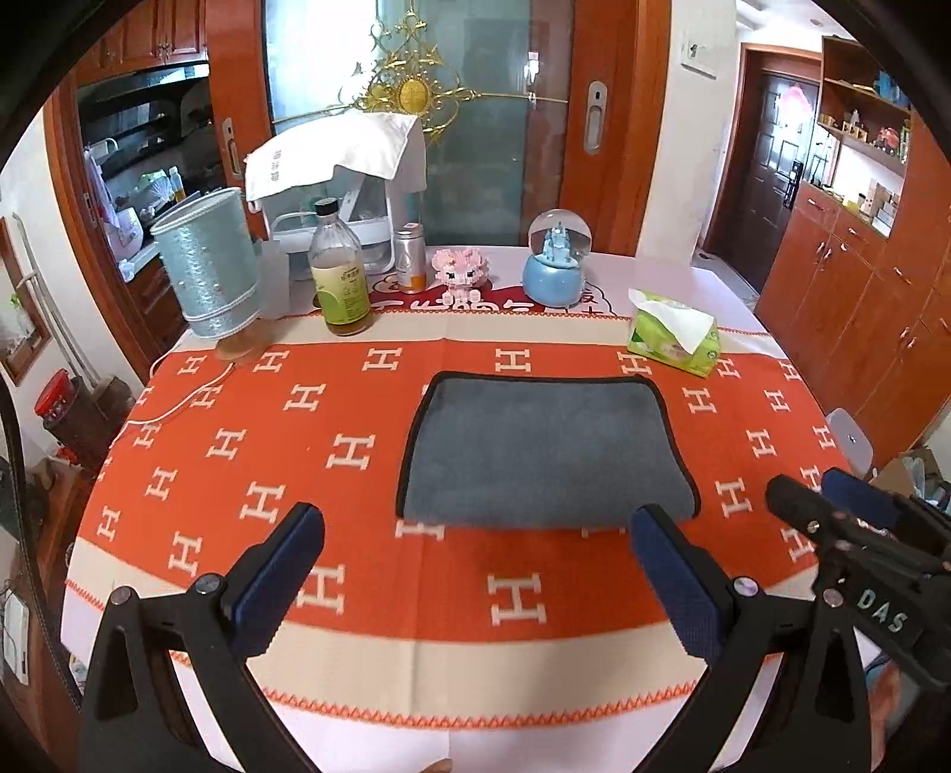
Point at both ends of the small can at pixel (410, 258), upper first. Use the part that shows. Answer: (408, 222) and (413, 293)
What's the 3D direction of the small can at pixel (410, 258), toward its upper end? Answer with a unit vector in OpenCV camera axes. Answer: x=0.01, y=-0.74, z=-0.67
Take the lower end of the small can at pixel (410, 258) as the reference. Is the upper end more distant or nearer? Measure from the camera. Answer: Nearer
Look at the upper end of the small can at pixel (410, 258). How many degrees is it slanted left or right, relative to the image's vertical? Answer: Left by 5°
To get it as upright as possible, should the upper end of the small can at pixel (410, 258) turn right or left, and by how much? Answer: Turn it left by 1°
